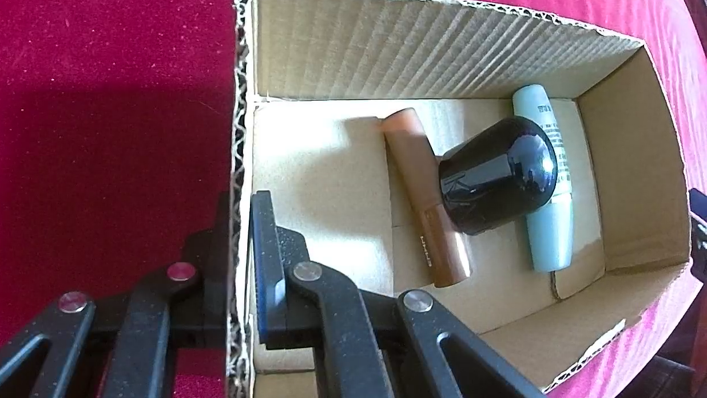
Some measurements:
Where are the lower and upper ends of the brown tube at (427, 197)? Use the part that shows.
(453, 284) and (395, 112)

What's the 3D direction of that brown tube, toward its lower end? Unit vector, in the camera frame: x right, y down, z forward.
[0.31, 0.94, -0.11]

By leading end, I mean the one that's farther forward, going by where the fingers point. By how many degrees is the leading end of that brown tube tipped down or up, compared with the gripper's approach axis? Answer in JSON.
{"direction": "up", "degrees": 48}

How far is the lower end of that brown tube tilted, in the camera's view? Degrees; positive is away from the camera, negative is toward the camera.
-2

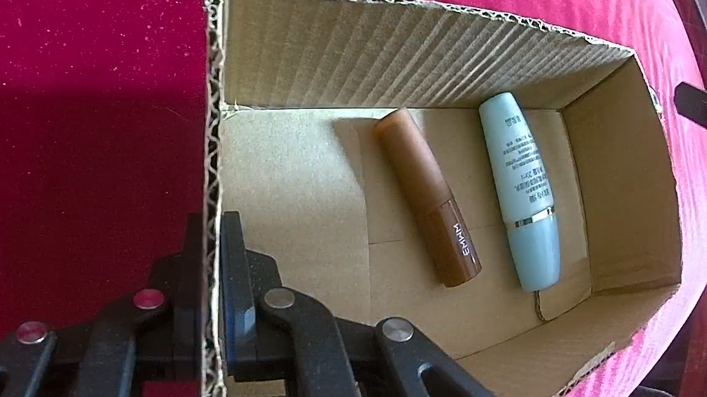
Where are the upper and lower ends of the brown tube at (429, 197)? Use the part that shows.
(389, 114) and (463, 283)

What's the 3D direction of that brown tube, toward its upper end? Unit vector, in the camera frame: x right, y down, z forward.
[-0.42, -0.91, 0.03]

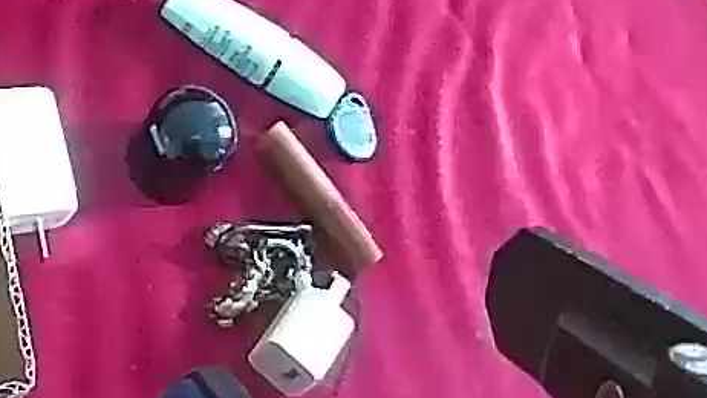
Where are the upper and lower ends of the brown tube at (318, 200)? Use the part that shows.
(266, 131) and (369, 271)

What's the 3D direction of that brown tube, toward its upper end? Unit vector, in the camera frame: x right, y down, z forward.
[-0.63, -0.78, 0.03]

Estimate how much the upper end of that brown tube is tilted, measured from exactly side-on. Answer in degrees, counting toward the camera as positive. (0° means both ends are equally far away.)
-3

